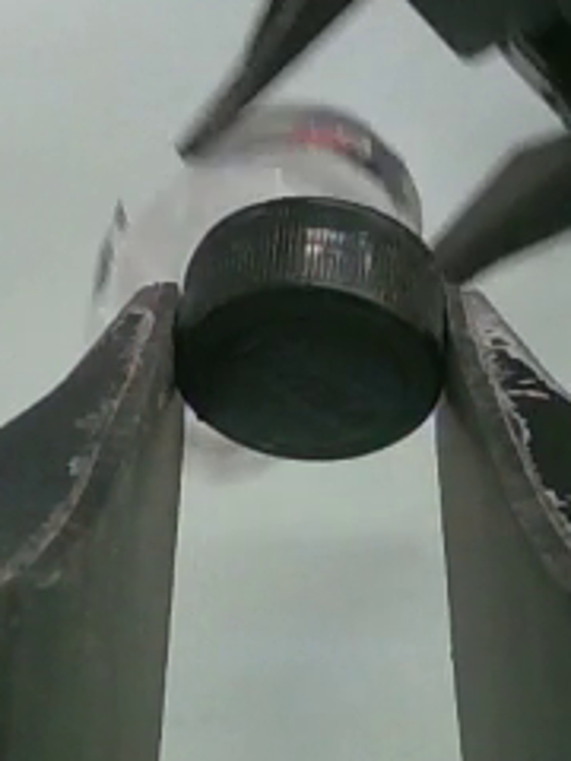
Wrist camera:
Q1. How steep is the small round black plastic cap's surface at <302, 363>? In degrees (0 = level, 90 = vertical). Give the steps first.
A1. Normal (right, down, forward): [-0.09, 0.72, -0.68]
Up: [-0.13, -0.45, -0.88]
Result: 73°

